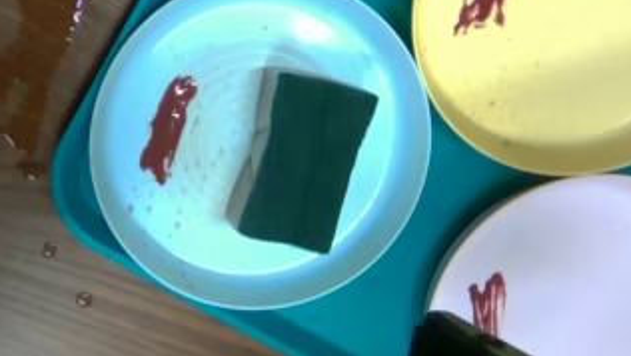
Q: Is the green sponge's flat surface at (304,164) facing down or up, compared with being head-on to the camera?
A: Down
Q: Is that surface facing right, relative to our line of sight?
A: Yep
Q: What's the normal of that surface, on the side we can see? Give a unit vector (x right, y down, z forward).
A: x=0.33, y=0.20, z=-0.92
